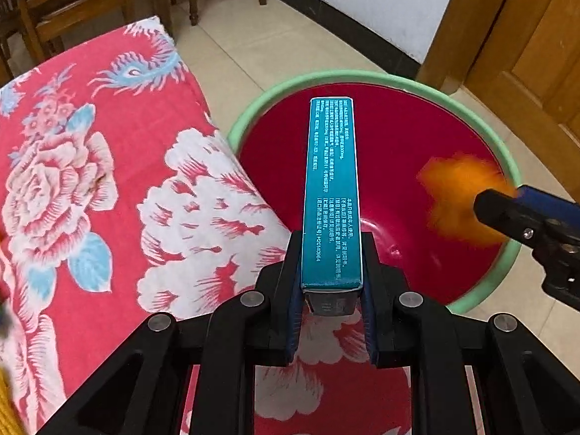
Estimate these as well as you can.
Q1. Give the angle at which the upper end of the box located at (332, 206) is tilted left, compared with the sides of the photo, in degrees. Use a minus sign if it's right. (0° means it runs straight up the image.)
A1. 0

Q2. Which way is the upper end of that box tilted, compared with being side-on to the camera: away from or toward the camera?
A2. away

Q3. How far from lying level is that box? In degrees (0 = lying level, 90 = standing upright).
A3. 1°

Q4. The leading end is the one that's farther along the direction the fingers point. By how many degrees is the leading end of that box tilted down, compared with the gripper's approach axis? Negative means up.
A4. -37

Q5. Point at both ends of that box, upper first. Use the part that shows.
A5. (332, 96) and (331, 316)

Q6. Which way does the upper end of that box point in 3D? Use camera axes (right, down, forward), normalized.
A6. x=0.08, y=-0.89, z=0.44

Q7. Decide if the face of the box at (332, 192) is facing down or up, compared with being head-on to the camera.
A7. up

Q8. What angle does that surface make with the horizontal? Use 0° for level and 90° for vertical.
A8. 11°

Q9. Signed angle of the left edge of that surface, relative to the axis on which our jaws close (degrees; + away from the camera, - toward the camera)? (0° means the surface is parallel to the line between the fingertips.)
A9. 2

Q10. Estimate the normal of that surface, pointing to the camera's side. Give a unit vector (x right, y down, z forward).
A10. x=-0.14, y=-0.45, z=-0.88

